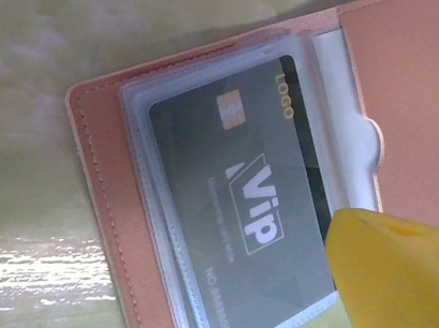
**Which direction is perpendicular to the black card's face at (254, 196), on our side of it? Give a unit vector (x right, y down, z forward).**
[0.48, 0.23, -0.85]

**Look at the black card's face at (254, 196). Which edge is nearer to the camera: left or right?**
the left edge

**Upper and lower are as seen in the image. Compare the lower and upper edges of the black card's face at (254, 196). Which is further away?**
the lower edge

